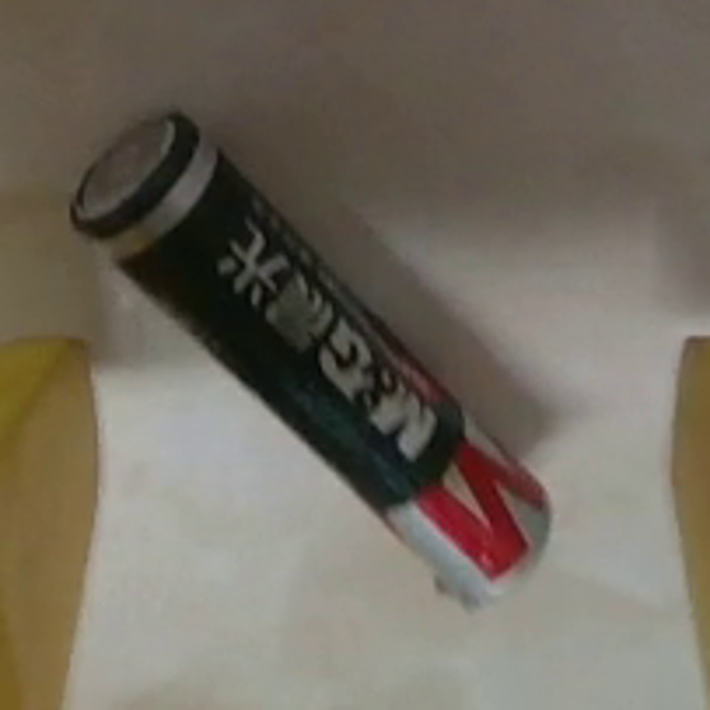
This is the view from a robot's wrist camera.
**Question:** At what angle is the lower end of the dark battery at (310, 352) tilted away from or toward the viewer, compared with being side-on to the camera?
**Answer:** 33 deg away from the viewer

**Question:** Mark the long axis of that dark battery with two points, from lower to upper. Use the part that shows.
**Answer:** (525, 571) and (111, 147)

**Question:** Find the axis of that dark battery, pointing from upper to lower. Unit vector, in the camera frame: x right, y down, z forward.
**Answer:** x=0.60, y=0.59, z=0.54

